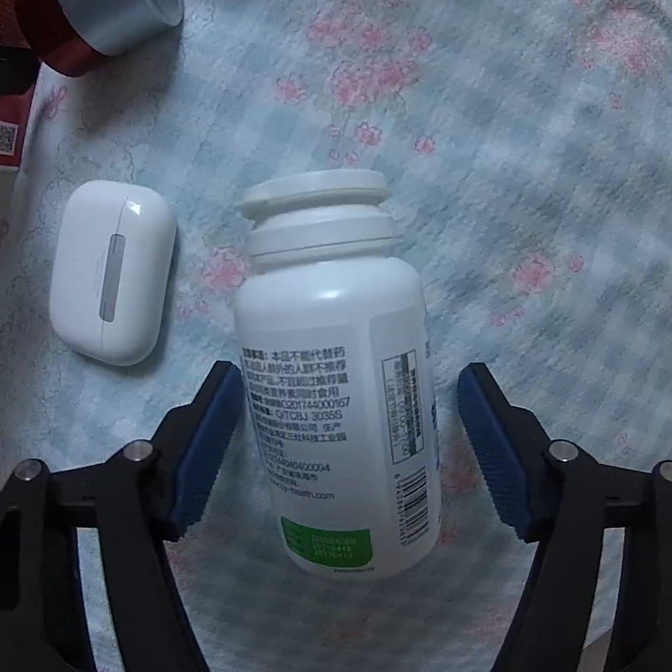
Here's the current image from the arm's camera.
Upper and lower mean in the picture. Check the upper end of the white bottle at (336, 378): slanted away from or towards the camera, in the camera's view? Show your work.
Ends: upper (312, 171); lower (363, 581)
Axis, lower to upper (right, down, forward): x=-0.11, y=-0.98, z=-0.15
Result: towards the camera
